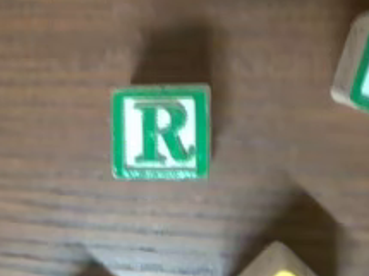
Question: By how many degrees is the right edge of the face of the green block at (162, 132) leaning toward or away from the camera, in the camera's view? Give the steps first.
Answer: Normal (right, down, forward): x=-0.09, y=0.10, z=-0.99
Result: Toward the camera by 7°

